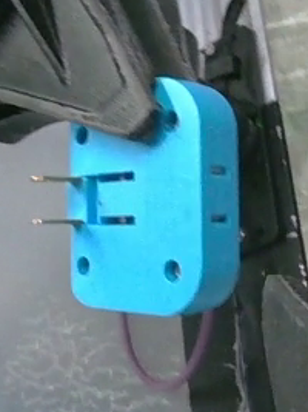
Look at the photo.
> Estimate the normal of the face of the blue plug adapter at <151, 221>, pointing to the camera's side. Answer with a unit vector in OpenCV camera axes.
x=-0.68, y=-0.03, z=-0.73
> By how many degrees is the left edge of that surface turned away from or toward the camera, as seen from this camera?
Away by 43 degrees
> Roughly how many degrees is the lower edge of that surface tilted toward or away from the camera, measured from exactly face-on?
Toward by 1 degree
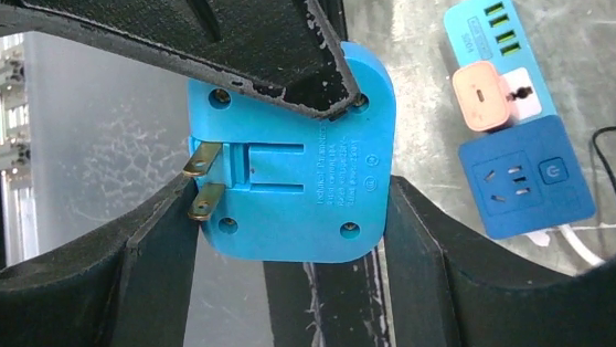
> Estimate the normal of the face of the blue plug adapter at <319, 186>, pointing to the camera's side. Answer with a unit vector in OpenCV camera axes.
x=-0.04, y=0.49, z=-0.87
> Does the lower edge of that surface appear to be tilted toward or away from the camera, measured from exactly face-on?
Away
